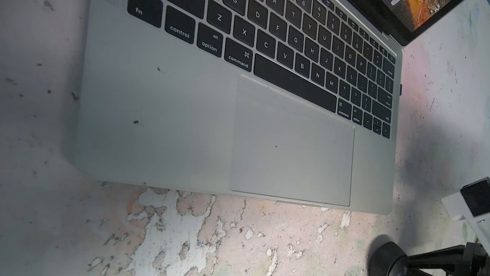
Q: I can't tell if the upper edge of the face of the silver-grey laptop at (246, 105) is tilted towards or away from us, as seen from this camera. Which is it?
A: away from us
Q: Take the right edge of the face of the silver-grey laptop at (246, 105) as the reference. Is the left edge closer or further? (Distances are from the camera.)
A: closer
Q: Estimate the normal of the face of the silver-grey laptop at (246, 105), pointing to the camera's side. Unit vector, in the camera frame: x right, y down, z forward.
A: (0.39, -0.19, -0.90)
